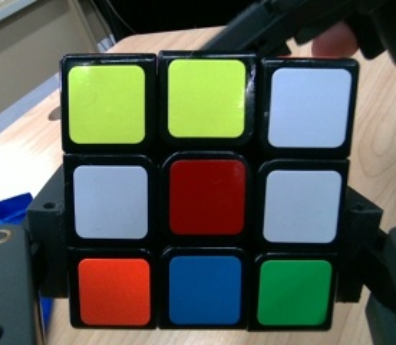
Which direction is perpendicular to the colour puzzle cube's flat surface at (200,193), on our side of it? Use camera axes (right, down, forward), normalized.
x=0.08, y=0.16, z=-0.98
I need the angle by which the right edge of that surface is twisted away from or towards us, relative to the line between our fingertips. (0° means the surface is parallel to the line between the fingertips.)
towards us by 3°
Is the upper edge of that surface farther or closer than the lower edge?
closer
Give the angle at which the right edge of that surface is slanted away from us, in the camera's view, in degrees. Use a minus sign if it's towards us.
5
